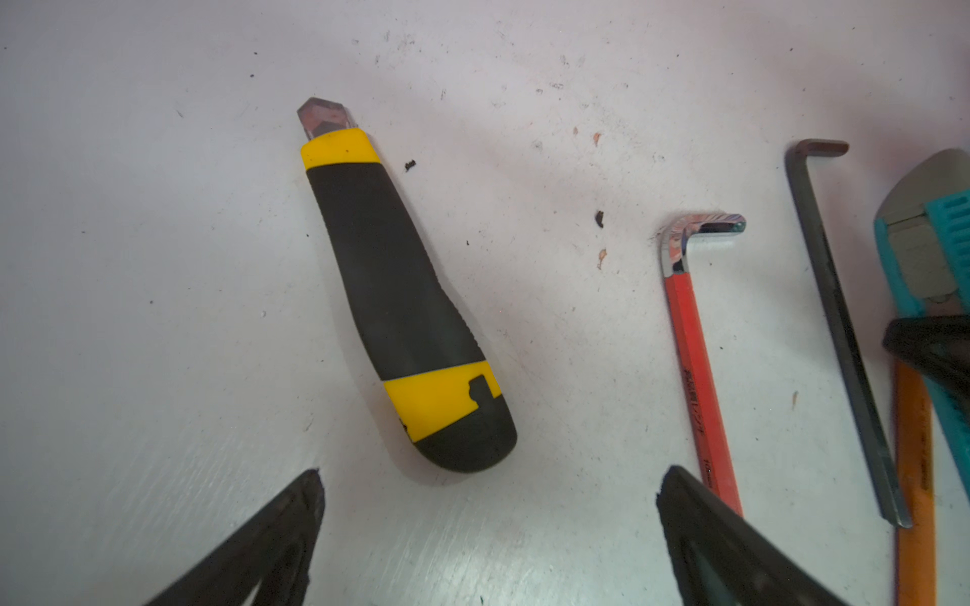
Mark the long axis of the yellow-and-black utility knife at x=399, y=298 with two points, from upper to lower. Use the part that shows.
x=310, y=98 and x=479, y=475
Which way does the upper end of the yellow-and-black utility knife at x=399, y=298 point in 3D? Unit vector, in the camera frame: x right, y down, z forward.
[-0.46, -0.88, 0.15]
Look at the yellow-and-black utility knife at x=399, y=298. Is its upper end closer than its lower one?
no
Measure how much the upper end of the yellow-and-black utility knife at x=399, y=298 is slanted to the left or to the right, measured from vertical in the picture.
left by 24°
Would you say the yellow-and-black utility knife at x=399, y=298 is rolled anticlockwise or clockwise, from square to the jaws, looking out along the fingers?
anticlockwise
